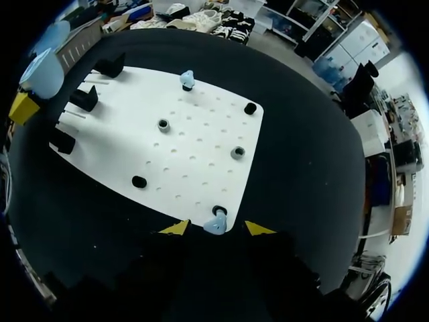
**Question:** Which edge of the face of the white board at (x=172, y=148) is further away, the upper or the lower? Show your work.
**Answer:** Normal (right, down, forward): (0.18, -0.22, -0.96)
Result: the upper edge

